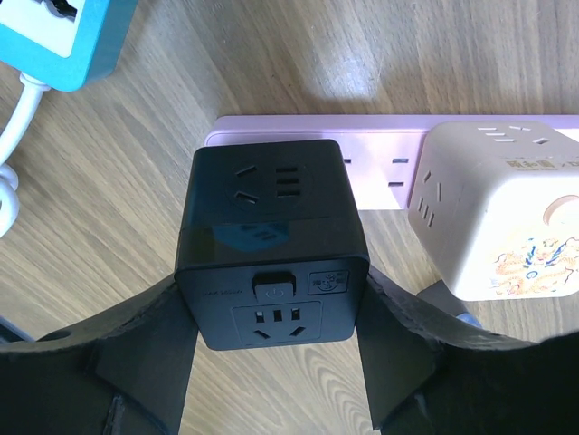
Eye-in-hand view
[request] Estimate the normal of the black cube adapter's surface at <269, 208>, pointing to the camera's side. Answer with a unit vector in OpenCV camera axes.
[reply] x=-0.03, y=-0.65, z=-0.75
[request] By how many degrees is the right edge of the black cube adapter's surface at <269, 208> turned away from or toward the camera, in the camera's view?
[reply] Toward by 6°.
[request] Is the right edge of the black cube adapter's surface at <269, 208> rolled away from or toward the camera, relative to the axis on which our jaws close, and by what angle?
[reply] Toward by 1°.
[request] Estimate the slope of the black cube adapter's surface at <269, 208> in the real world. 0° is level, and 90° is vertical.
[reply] 75°.
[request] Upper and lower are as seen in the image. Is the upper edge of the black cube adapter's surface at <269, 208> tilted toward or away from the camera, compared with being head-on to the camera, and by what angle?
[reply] Away by 42°.
